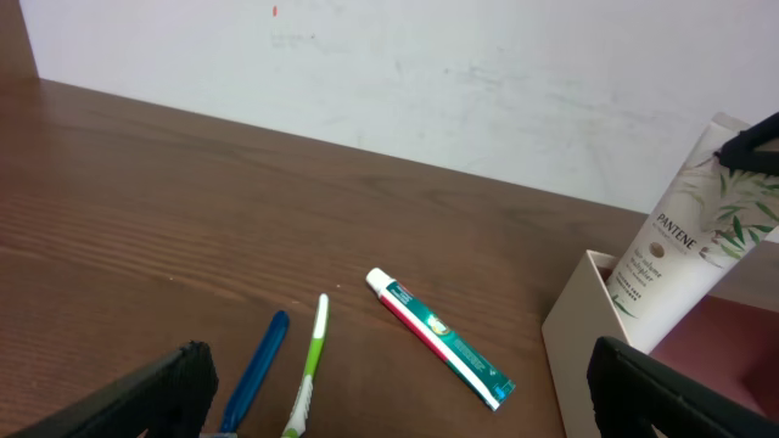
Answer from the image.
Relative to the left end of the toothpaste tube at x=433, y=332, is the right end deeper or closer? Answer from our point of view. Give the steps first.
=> Ends: right x=505, y=398; left x=369, y=273
Axis, left to right (right, down, forward): (0.69, 0.56, -0.46)
Result: closer
